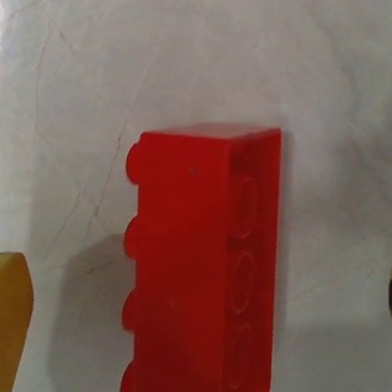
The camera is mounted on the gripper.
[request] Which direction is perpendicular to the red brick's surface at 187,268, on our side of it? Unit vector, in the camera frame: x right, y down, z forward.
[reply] [-0.36, 0.20, -0.91]
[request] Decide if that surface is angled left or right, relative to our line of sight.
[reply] Left.
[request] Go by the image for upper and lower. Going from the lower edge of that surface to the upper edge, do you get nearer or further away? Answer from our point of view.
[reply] Nearer.
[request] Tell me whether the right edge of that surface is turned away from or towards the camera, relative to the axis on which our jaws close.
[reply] Towards the camera.
